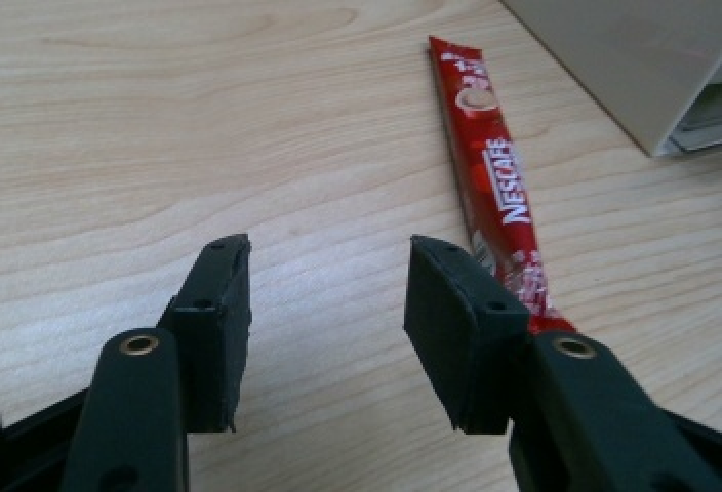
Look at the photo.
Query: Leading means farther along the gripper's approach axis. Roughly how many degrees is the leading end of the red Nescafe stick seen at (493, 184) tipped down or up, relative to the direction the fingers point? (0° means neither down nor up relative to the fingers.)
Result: Up by 38 deg.
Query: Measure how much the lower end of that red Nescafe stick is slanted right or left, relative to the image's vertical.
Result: Right by 17 deg.
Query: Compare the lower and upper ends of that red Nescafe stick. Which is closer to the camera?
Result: Lower.
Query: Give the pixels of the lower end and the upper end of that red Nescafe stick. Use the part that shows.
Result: (538, 337) and (446, 30)
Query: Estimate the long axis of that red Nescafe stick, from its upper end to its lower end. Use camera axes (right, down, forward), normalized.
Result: [0.05, 0.82, -0.57]
